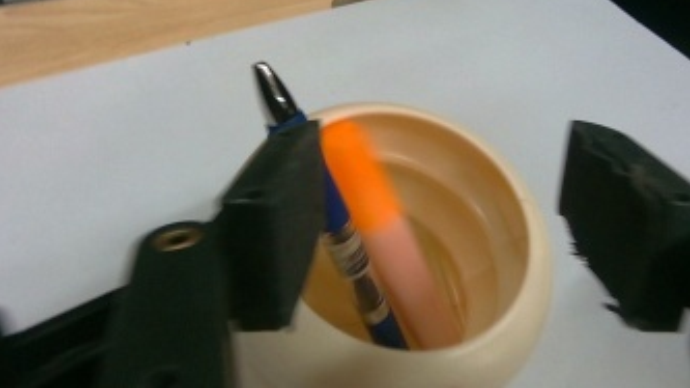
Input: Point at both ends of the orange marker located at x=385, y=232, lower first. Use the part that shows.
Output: x=440, y=351 and x=334, y=123
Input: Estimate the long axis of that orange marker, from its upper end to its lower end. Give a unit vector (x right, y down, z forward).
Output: [0.43, 0.91, 0.02]
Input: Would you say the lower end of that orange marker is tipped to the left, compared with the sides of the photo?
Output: no
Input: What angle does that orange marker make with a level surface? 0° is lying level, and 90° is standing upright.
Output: 26 degrees
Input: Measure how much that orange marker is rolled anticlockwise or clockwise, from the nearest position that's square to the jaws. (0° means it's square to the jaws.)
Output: anticlockwise by 27 degrees
